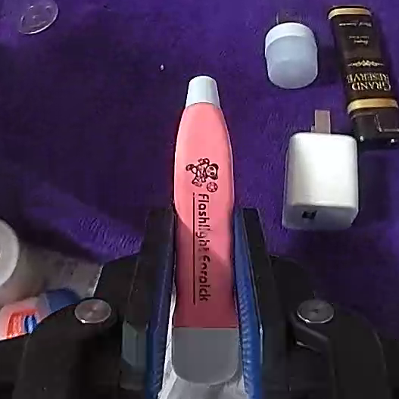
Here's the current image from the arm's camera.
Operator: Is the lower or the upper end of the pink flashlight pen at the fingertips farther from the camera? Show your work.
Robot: Ends: upper column 200, row 75; lower column 207, row 383
Axis, lower to upper (right, down, forward): (-0.02, -0.95, 0.31)
Result: upper
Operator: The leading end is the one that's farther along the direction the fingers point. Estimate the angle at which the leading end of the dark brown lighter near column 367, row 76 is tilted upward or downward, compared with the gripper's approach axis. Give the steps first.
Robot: Ends: upper column 349, row 2; lower column 383, row 151
Axis, lower to upper (right, down, forward): (0.02, -0.93, 0.38)
Fingers: (0.01, -0.45, 0.89)
Result: up by 41°
